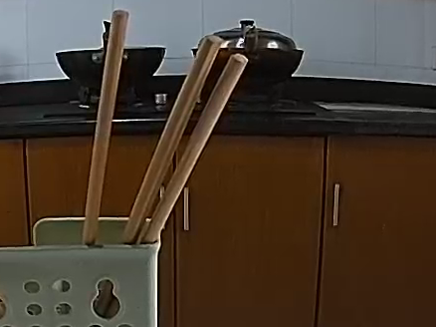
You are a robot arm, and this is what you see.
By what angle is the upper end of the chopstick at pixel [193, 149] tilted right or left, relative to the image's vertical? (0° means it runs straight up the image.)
26 degrees right
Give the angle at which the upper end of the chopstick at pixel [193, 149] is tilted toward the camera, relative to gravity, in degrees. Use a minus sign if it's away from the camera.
18
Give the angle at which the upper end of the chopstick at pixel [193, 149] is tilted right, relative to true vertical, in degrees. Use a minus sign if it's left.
24
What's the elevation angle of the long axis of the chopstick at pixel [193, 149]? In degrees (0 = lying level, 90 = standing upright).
61 degrees
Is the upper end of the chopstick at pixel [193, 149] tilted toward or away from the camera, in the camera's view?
Toward the camera
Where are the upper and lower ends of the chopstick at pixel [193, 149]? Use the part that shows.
[241, 54] and [147, 246]
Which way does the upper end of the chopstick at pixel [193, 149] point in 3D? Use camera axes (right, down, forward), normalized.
(0.42, -0.82, -0.40)
